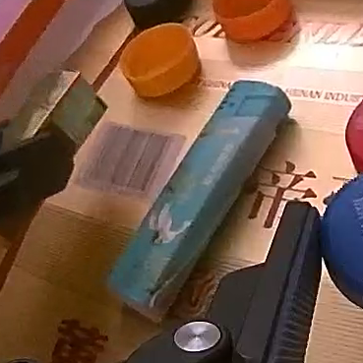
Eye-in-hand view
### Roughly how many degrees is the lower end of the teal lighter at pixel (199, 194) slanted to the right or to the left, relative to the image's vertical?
31° left

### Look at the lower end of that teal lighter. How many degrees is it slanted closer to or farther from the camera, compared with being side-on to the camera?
13° closer

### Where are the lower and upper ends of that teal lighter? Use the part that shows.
(132, 309) and (270, 81)

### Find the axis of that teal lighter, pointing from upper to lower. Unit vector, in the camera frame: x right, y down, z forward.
x=-0.53, y=0.82, z=-0.22

